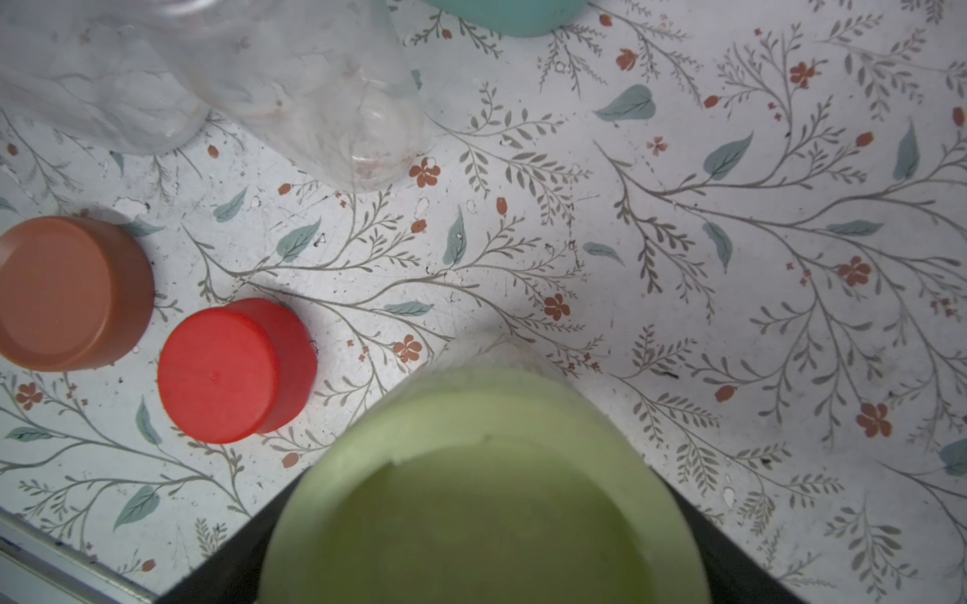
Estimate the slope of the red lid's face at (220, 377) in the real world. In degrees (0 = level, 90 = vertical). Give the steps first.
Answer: Normal (right, down, forward): [-0.02, 0.01, -1.00]
Up: [-0.03, 0.00, -1.00]
Result: 1 degree
